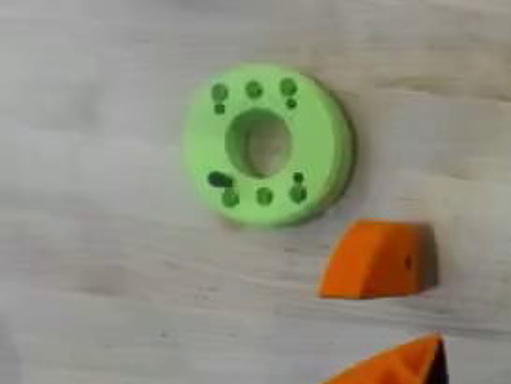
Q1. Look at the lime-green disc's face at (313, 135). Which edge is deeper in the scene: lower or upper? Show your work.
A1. Normal (right, down, forward): x=-0.48, y=-0.09, z=-0.87
Result: The upper edge

